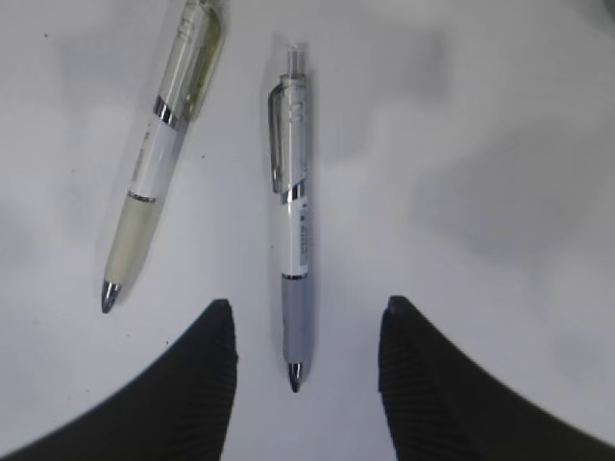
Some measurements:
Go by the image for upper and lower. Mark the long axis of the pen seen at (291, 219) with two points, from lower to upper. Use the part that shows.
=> (298, 392) and (285, 47)
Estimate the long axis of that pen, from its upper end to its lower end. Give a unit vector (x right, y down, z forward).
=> [0.03, 0.98, 0.20]
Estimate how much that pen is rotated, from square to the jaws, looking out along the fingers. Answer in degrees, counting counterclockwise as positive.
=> 2
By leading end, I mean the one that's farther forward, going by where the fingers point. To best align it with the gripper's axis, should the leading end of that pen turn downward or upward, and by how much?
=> turn it downward by 75 degrees
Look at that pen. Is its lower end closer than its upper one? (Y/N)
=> N
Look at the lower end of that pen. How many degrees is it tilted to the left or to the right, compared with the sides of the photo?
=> to the right by 2 degrees
